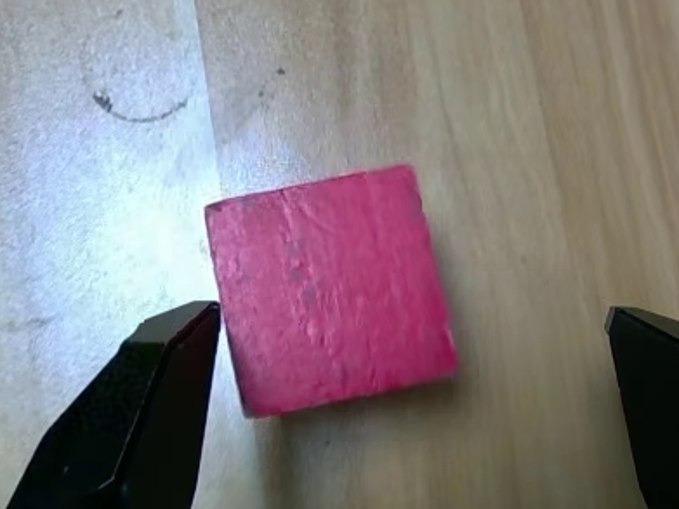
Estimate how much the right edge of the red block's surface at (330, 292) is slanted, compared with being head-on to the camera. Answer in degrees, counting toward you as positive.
2
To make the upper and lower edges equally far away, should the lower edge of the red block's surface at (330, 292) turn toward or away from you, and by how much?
turn it away from me by 7°
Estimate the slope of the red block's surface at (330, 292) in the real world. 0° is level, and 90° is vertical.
1°
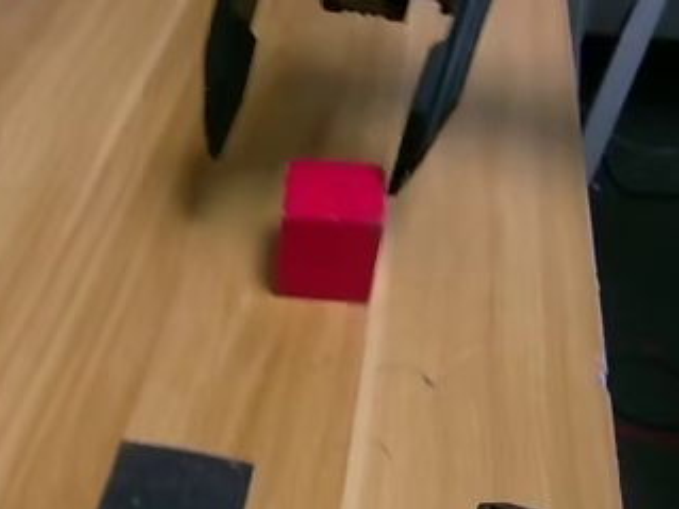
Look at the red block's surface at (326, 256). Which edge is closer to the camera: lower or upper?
upper
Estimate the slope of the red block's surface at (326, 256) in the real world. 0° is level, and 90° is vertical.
90°
